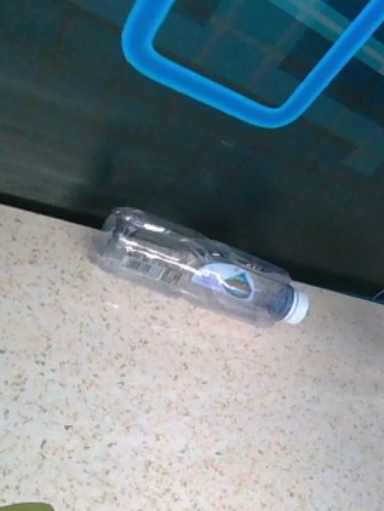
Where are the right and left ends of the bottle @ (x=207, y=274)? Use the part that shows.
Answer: (x=307, y=311) and (x=100, y=234)
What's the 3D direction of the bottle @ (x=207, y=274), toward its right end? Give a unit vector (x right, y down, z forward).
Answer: [0.85, 0.33, 0.41]
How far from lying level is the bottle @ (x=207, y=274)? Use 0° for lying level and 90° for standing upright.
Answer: 2 deg
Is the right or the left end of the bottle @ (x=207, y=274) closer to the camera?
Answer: the left end
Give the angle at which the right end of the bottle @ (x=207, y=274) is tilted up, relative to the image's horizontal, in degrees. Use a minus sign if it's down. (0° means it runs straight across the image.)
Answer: -20
